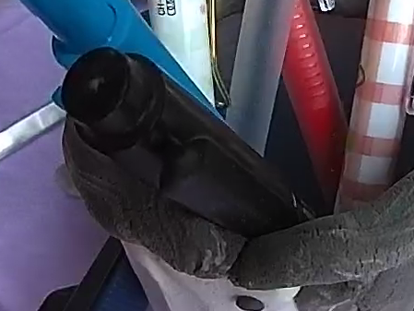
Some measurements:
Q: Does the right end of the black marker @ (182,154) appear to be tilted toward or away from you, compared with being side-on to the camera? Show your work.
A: Ends: right (299,233); left (68,70)
Axis, left to right (right, down, forward): x=0.62, y=0.45, z=0.64
Result: Away
